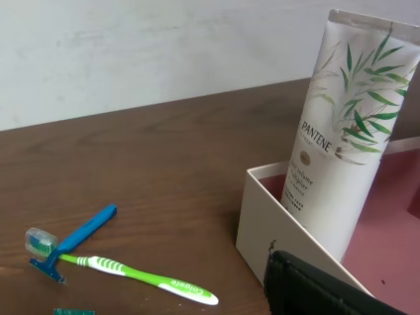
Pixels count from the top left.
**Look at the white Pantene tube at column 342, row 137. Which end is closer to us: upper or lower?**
the upper end

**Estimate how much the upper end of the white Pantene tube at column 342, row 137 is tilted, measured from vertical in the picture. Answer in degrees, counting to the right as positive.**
17

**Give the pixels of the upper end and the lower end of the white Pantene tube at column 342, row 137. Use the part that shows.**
column 382, row 8 and column 307, row 250

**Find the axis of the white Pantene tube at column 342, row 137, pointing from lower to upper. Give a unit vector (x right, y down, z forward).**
x=0.13, y=-0.92, z=-0.36

